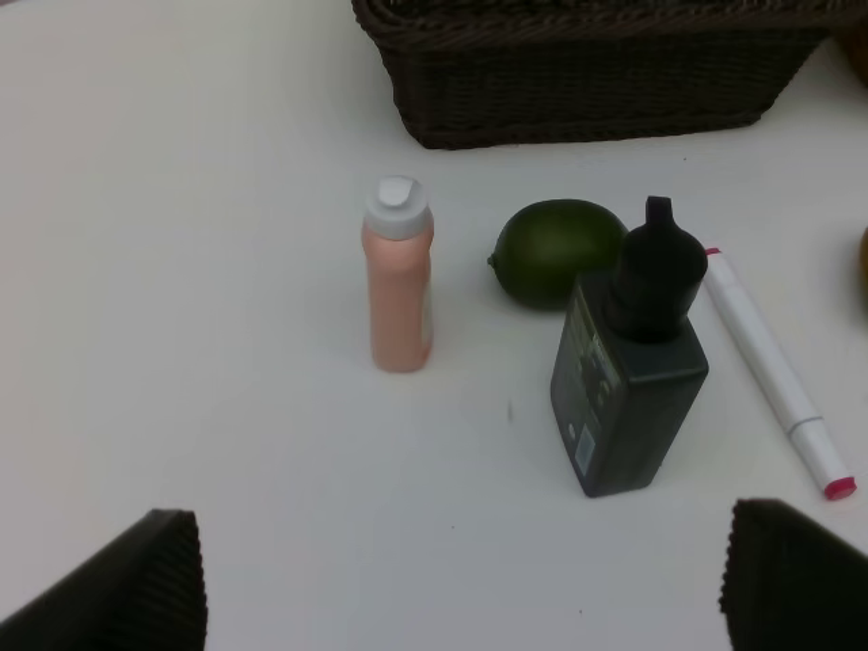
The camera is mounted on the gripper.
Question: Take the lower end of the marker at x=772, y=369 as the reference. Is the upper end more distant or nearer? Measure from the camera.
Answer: More distant

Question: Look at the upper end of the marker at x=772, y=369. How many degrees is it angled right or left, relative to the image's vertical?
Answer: 30 degrees left

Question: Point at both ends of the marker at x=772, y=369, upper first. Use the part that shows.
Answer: x=705, y=251 and x=844, y=497

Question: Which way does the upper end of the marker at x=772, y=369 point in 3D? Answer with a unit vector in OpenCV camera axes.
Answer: (-0.22, -0.79, 0.58)

